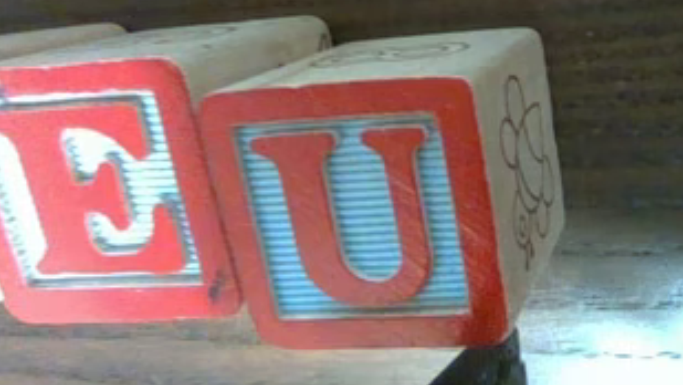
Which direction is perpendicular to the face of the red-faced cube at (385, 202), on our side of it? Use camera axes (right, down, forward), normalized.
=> x=-0.43, y=0.35, z=-0.83
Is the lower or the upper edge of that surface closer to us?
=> The upper edge.
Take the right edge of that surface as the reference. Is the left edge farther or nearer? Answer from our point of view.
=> Farther.
